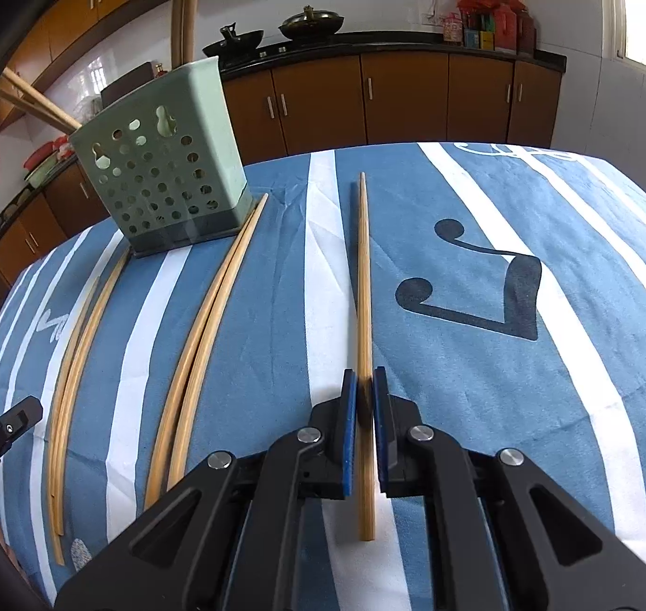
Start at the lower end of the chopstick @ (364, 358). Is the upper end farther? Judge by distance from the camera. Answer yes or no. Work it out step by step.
Ends: upper (363, 172); lower (366, 540)
Axis, lower to upper (right, down, forward): [0.08, -0.79, 0.61]
Result: Yes

